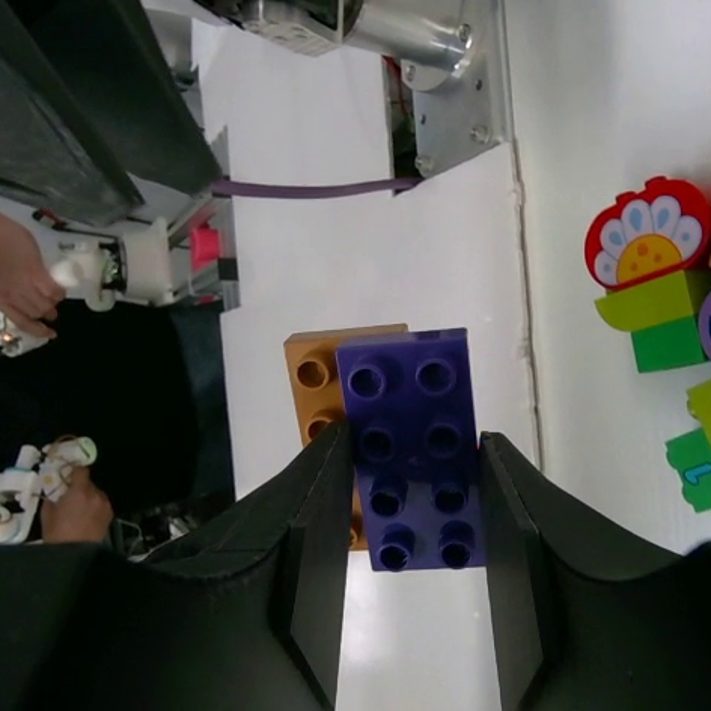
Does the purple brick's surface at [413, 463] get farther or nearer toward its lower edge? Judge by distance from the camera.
Farther

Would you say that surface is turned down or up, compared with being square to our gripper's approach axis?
Up

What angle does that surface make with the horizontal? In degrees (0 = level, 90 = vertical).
50°

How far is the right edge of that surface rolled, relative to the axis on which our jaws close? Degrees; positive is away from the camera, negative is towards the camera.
-5

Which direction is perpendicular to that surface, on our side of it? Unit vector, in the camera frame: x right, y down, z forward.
x=-0.19, y=0.26, z=-0.95

